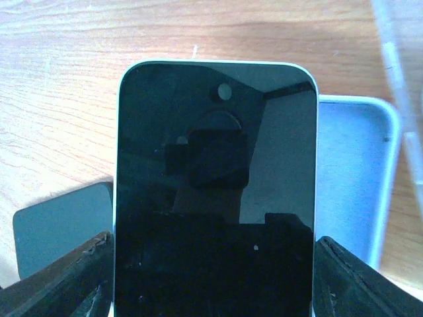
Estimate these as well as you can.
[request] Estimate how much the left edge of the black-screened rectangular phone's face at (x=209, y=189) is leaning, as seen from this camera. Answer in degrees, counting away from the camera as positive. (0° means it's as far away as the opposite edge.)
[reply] -1
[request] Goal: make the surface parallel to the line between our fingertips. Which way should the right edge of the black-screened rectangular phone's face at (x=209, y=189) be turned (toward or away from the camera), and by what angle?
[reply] Turn it toward the camera by 2 degrees
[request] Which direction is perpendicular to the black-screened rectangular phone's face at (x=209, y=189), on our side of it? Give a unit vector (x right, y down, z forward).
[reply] x=0.02, y=-0.04, z=-1.00
